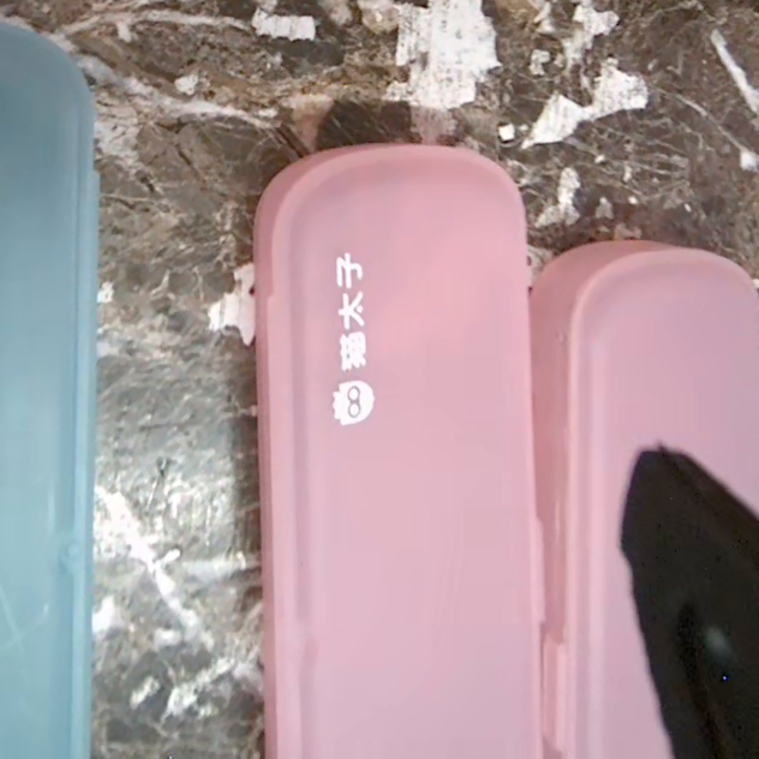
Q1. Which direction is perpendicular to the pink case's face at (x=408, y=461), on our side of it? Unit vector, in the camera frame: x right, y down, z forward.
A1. [0.49, 0.29, -0.83]

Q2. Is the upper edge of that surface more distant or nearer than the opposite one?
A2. Nearer

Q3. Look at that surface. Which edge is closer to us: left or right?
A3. The left edge

